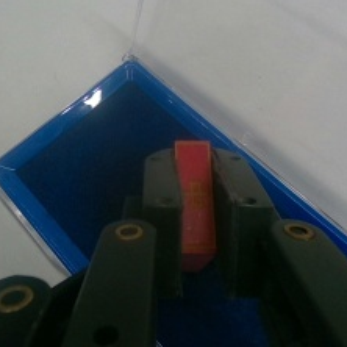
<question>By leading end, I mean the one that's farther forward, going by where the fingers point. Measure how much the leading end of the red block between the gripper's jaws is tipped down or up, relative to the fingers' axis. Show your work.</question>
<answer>Ends: upper [194, 140]; lower [201, 271]
Axis, lower to upper (right, down, forward): x=-0.01, y=-0.88, z=0.48
Fingers: x=-0.04, y=-0.35, z=0.94
Result: Up by 41 degrees.</answer>
